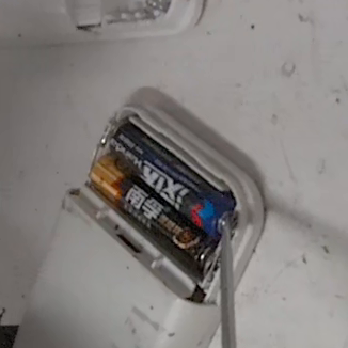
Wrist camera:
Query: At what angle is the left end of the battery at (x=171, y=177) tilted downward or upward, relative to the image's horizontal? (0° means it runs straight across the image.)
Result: up by 40°
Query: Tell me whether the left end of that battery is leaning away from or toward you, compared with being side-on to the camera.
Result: away
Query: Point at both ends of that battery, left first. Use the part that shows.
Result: (x=113, y=129) and (x=227, y=225)
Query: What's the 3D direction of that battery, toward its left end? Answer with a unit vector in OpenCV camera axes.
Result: x=-0.67, y=-0.52, z=0.53
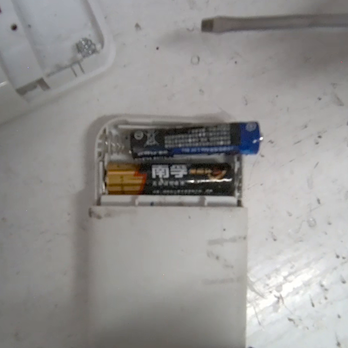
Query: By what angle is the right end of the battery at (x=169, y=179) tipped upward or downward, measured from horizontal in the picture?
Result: up by 1°
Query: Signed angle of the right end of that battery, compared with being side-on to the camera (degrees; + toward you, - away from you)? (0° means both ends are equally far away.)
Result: -4
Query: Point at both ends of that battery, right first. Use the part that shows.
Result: (x=235, y=178) and (x=105, y=180)
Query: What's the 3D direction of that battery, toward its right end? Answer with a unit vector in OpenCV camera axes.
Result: x=1.00, y=-0.01, z=0.08
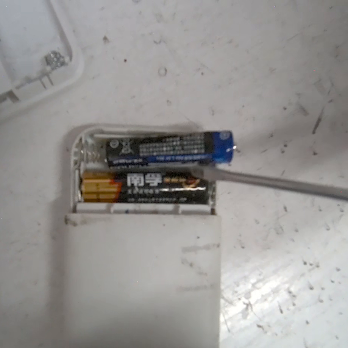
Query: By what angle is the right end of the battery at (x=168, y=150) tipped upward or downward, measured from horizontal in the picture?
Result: up by 5°
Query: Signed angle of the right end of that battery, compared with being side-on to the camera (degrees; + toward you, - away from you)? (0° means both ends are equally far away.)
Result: -2
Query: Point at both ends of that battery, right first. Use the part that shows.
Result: (x=235, y=144) and (x=105, y=155)
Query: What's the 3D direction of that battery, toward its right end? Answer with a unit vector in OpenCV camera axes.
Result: x=1.00, y=-0.06, z=0.05
